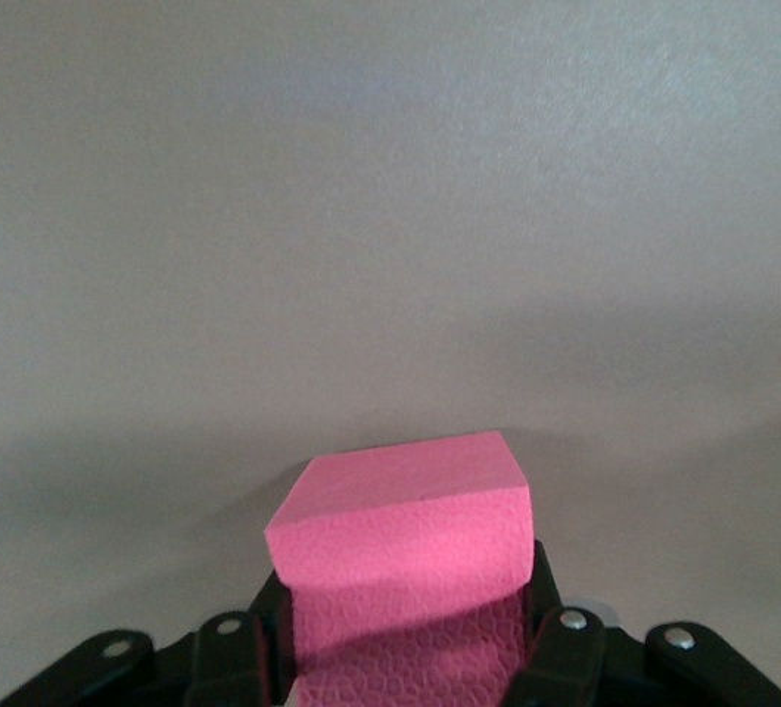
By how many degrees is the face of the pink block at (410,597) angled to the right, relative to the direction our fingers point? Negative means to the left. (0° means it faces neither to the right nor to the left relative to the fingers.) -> 1
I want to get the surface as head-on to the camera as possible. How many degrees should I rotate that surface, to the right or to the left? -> Turn it 2° to the right
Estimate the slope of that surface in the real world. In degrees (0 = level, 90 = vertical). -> 9°
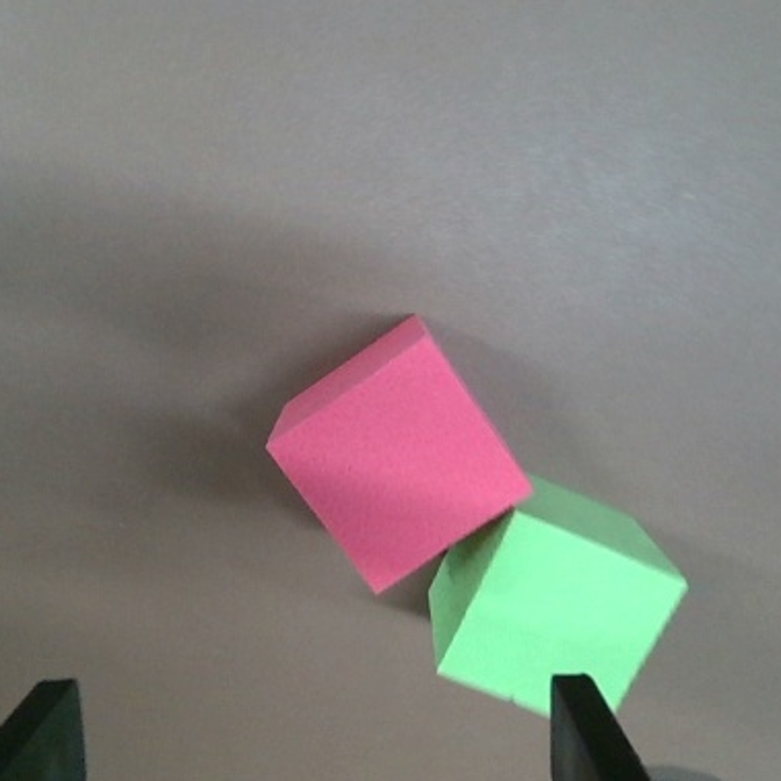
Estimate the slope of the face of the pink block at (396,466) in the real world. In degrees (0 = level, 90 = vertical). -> 2°
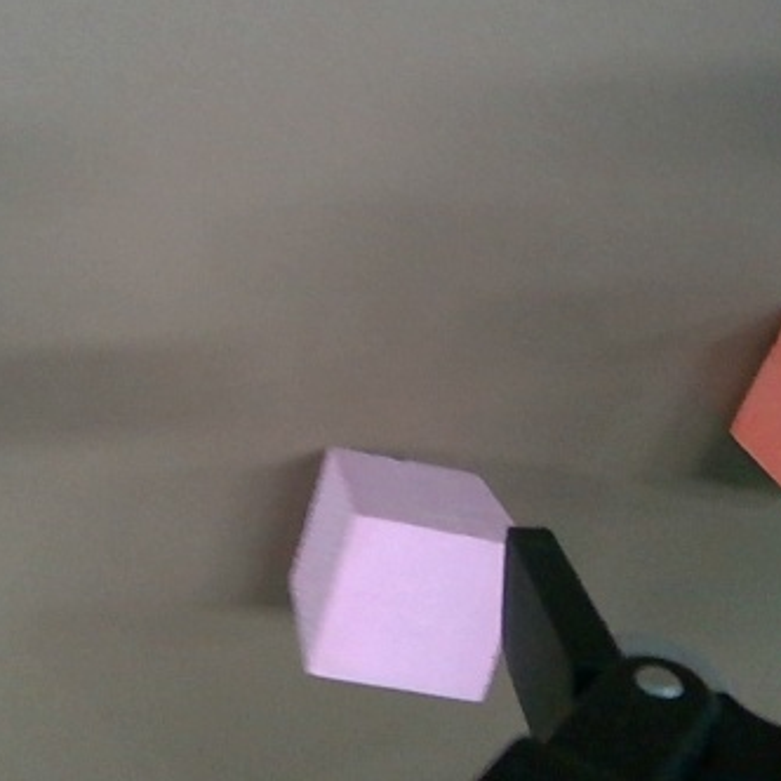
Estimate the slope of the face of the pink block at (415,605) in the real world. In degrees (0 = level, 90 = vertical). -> 9°
